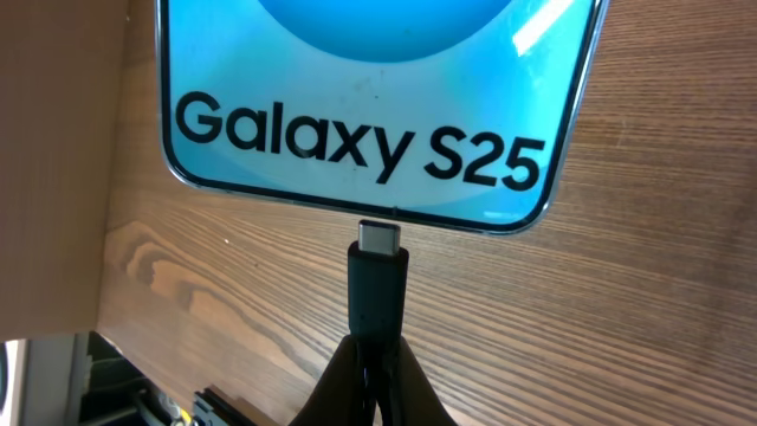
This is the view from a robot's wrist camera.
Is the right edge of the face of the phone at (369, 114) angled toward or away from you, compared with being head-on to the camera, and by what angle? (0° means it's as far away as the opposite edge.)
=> toward me by 7°
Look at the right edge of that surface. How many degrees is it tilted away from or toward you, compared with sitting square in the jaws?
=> toward me by 6°
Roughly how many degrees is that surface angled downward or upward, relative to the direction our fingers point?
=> upward by 9°
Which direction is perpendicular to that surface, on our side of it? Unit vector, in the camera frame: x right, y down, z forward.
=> x=-0.10, y=0.28, z=-0.96
